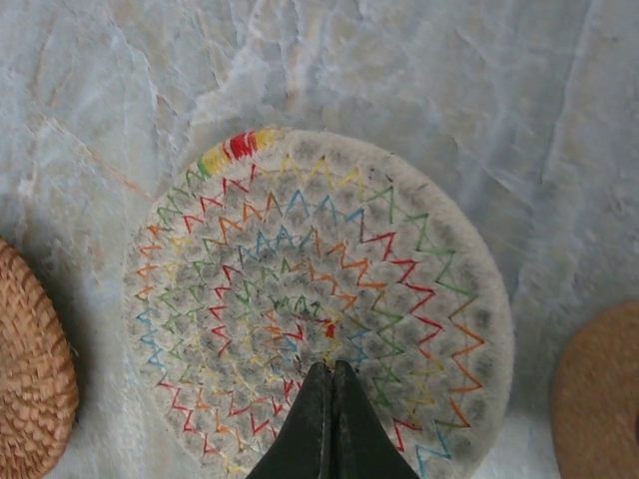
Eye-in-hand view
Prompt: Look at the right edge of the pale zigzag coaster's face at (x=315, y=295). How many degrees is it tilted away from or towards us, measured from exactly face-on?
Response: towards by 25 deg

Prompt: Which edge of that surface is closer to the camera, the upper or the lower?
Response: upper

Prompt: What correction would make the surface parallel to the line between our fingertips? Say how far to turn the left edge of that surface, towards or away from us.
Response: turn it towards us by 22 deg

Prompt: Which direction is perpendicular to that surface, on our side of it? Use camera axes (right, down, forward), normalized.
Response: x=-0.40, y=0.16, z=-0.90

